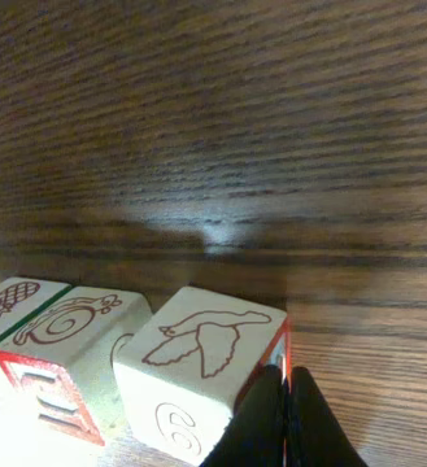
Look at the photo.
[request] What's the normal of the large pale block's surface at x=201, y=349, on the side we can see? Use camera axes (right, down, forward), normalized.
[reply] (-0.13, -0.87, -0.48)
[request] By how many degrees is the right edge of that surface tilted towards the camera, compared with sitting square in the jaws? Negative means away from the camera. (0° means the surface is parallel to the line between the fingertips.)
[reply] 3
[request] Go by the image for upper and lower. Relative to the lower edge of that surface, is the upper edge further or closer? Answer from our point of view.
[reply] Further.
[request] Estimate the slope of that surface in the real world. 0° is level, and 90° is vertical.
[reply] 89 deg.
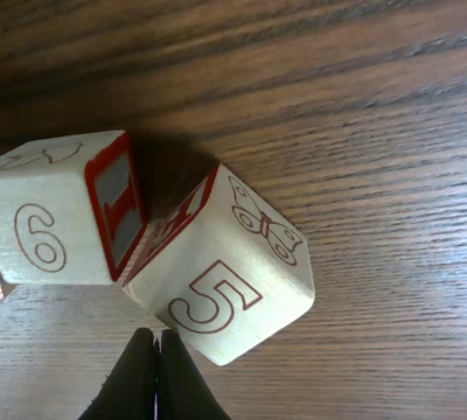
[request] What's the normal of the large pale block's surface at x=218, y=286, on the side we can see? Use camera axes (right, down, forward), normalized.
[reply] (-0.03, 0.37, -0.93)
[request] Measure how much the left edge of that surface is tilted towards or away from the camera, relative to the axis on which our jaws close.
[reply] 12 deg away.
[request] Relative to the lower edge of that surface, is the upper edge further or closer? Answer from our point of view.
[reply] Closer.
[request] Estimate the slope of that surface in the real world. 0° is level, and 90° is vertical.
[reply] 4 deg.
